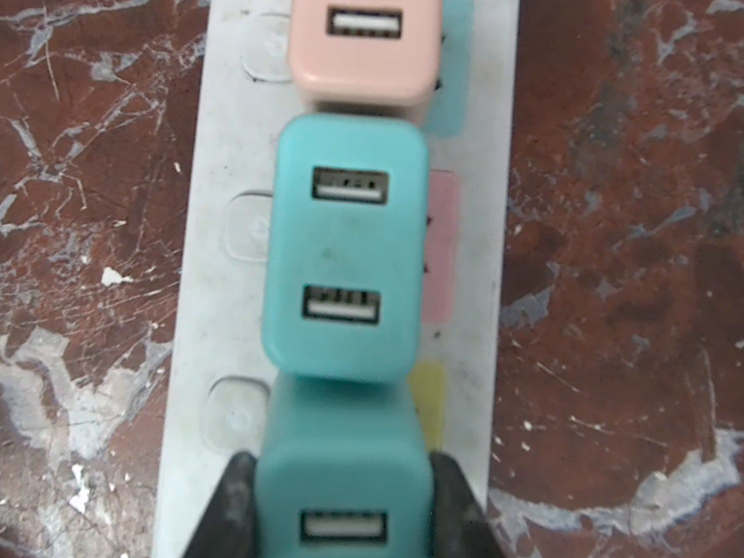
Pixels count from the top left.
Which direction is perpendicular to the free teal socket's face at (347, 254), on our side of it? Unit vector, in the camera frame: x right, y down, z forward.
[0.02, 0.09, -1.00]
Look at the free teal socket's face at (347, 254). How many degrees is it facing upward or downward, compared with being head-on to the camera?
3° down.
